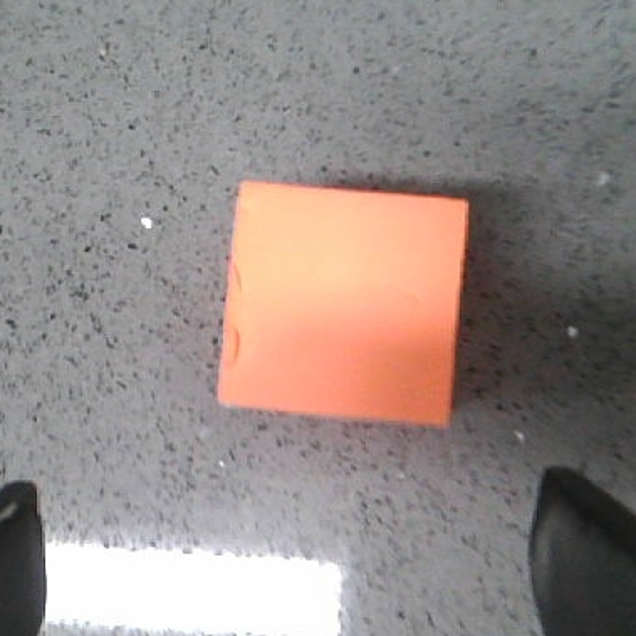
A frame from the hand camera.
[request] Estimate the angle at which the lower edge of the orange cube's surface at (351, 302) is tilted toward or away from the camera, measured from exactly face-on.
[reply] 8 degrees toward the camera
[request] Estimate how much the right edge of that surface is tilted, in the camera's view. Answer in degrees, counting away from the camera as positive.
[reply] -1
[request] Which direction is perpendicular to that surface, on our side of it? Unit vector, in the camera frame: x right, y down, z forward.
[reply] x=-0.06, y=-0.11, z=-0.99
